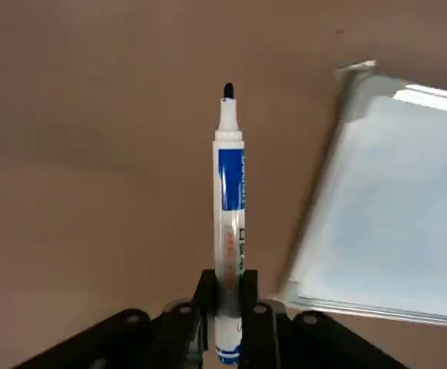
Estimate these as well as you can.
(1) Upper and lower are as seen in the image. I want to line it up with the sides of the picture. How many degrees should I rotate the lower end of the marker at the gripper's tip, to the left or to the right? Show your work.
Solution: Ends: lower 228,364; upper 229,83
Result: 0°.
